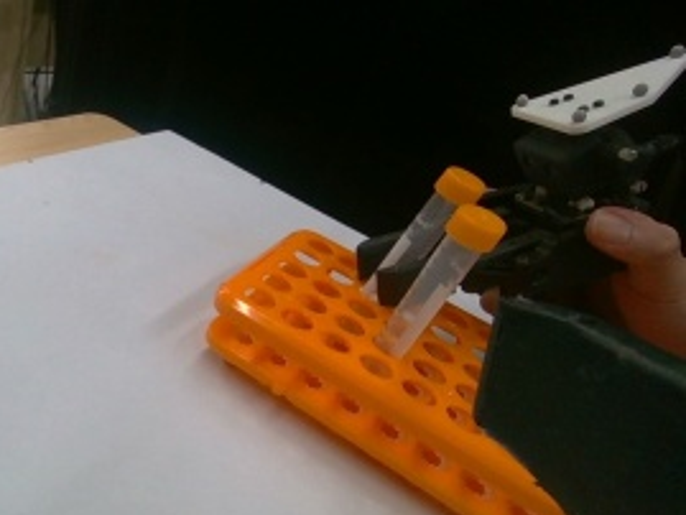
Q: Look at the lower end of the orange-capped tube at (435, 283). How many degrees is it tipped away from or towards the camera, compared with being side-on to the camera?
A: 30 degrees away.
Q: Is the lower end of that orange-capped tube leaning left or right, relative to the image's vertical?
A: Left.
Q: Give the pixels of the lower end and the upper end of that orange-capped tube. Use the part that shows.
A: (387, 351) and (488, 210)
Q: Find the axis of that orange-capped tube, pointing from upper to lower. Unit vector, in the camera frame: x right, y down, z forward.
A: x=-0.38, y=0.76, z=0.52
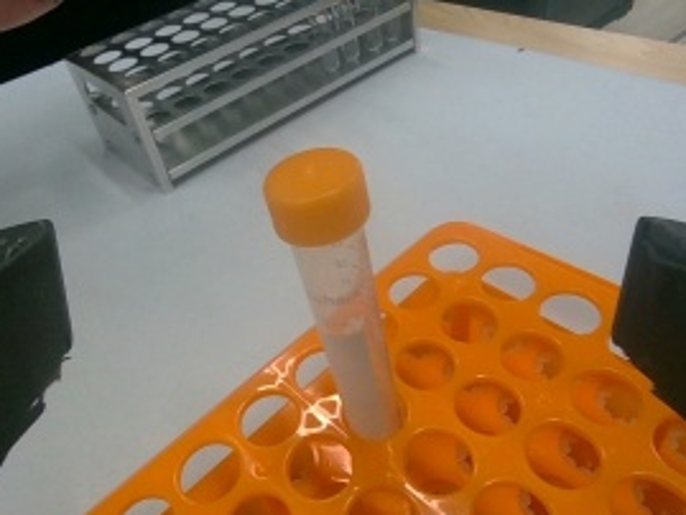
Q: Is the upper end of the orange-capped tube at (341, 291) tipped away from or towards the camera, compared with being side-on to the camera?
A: Towards.
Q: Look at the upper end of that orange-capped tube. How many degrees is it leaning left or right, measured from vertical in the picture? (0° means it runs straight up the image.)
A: 15 degrees left.
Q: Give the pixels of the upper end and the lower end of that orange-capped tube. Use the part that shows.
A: (302, 152) and (382, 438)
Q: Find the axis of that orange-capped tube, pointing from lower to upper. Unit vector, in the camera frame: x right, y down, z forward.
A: x=-0.19, y=-0.74, z=-0.64
